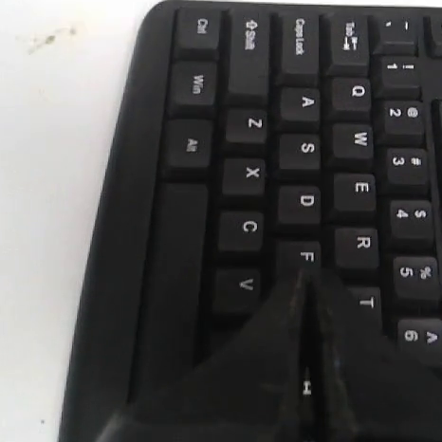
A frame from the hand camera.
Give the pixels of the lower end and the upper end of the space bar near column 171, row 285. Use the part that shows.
column 160, row 399 and column 181, row 182
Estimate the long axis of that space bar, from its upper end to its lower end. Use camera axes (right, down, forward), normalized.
x=-0.05, y=0.96, z=-0.28
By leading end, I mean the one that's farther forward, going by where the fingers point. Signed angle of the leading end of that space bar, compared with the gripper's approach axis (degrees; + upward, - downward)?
50
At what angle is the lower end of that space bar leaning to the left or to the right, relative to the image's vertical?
left by 5°
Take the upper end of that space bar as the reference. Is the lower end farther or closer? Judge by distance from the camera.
closer
